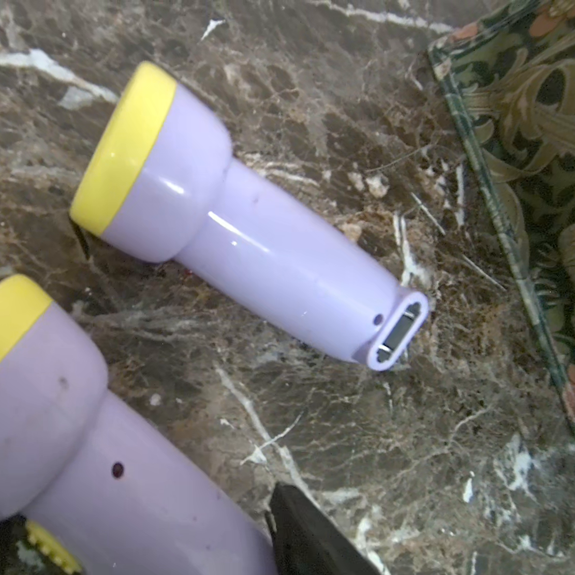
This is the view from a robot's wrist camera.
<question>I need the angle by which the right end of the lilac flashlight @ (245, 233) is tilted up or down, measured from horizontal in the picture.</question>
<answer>down by 35°</answer>
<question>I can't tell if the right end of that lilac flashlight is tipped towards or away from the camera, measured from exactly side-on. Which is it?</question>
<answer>away</answer>
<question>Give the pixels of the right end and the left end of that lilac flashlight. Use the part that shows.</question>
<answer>(407, 349) and (102, 133)</answer>
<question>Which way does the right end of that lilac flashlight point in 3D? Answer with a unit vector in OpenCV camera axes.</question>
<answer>(0.66, 0.46, 0.60)</answer>
